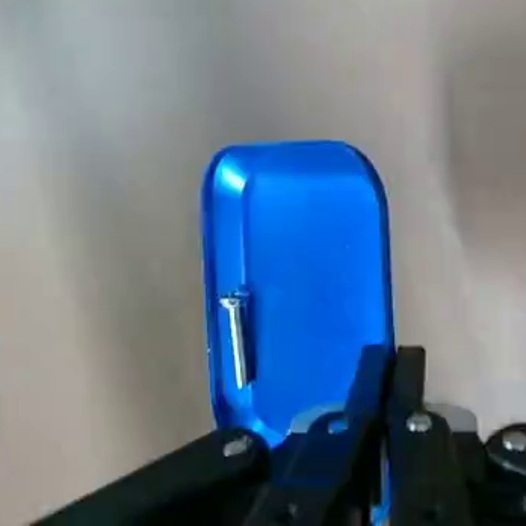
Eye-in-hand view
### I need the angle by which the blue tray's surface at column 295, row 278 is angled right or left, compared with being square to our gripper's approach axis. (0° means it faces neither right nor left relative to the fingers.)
Left by 15°

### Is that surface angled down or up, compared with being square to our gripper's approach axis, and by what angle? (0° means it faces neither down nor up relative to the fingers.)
Up by 3°

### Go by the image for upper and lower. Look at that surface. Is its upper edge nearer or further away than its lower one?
Nearer

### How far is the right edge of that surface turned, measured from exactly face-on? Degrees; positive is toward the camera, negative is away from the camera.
28

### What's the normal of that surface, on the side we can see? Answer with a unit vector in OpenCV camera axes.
x=-0.51, y=0.20, z=-0.84

